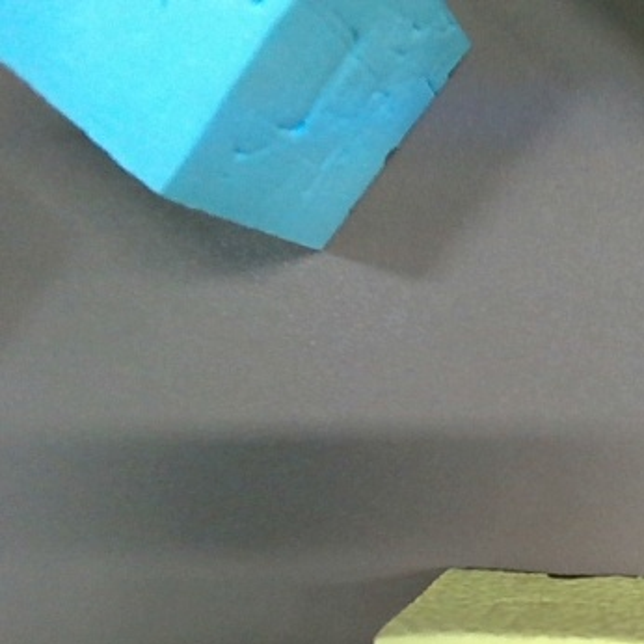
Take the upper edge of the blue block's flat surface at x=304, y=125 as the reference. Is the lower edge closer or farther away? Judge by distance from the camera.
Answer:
Farther away
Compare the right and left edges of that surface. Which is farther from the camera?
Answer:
Right
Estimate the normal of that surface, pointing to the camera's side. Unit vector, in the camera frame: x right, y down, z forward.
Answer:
(0.69, 0.61, -0.38)
